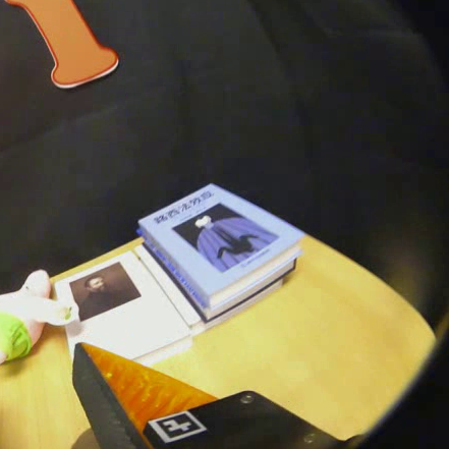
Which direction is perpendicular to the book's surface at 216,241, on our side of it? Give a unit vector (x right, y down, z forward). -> x=-0.18, y=-0.80, z=-0.57
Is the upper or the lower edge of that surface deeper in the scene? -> Upper.
